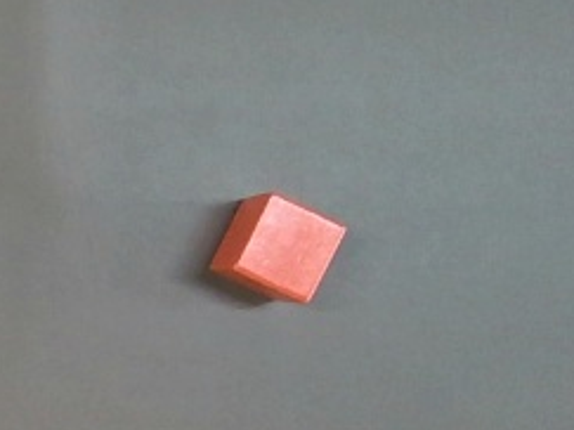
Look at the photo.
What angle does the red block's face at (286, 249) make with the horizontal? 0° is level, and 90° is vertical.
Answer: 3°
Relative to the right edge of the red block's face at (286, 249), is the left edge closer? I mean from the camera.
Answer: Yes
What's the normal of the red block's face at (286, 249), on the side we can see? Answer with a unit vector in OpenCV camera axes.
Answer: [0.39, -0.09, -0.92]
